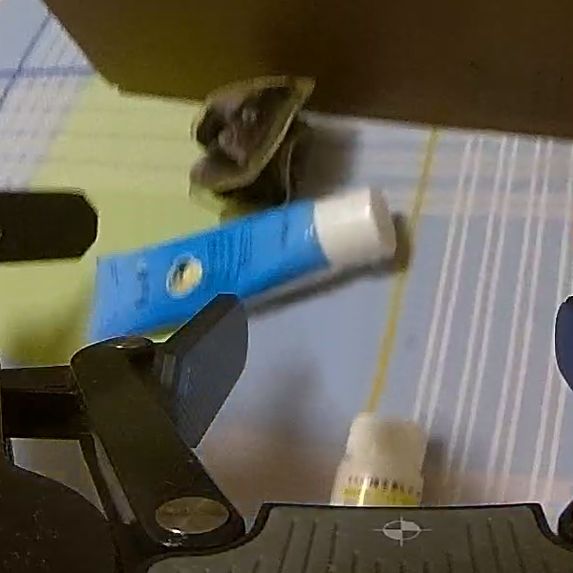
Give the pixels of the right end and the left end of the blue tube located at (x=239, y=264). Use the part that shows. (x=401, y=220) and (x=78, y=304)
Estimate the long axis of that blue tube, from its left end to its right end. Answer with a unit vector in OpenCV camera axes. x=0.85, y=-0.21, z=-0.49
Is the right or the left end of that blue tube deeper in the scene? the left end
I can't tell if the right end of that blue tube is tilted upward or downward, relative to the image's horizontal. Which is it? upward
